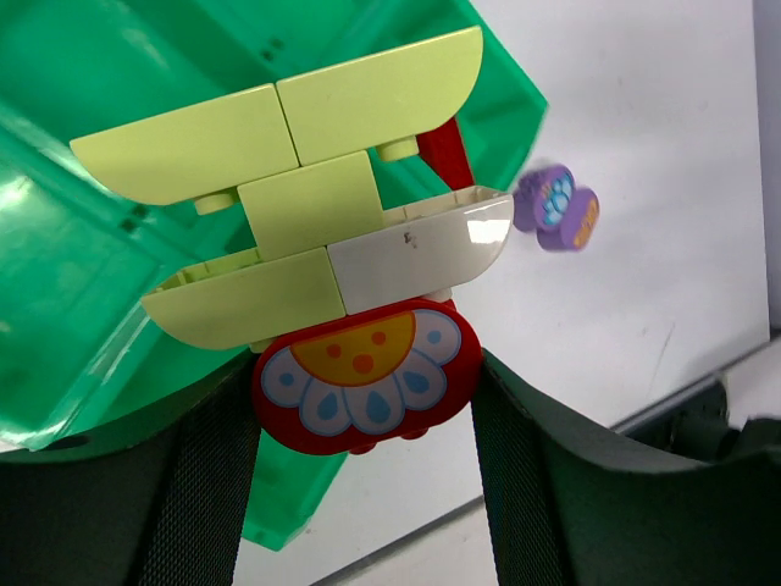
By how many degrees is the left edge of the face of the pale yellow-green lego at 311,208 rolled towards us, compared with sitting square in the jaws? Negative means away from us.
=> 7
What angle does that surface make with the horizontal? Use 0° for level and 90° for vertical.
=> 24°.
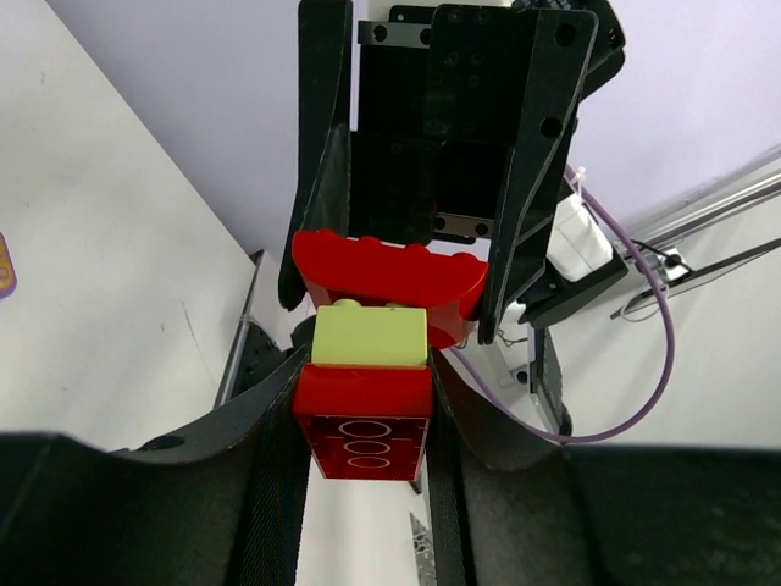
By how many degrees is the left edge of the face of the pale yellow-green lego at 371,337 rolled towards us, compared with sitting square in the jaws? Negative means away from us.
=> 1
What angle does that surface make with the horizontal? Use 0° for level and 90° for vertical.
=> 67°.
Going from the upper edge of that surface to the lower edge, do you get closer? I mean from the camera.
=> Yes.
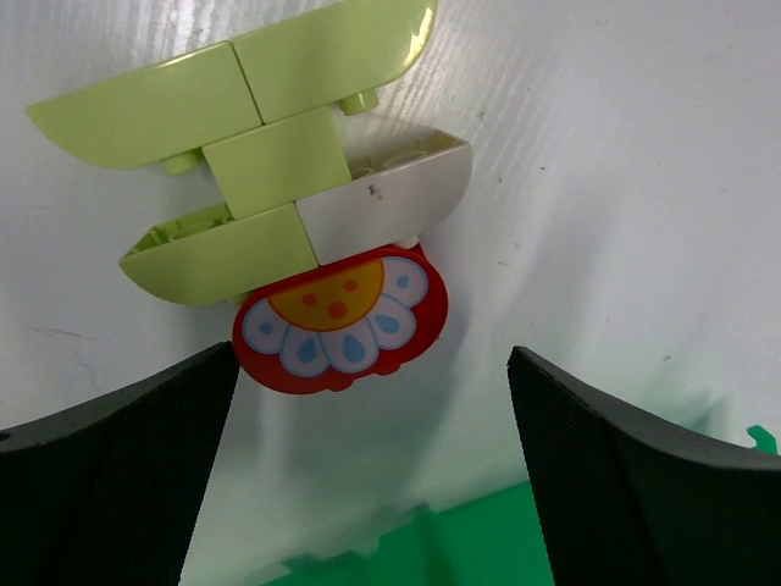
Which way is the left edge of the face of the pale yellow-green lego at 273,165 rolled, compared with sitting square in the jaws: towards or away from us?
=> Towards us.
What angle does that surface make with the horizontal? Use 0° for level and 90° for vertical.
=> 1°.
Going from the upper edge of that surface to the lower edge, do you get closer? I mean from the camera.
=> No.
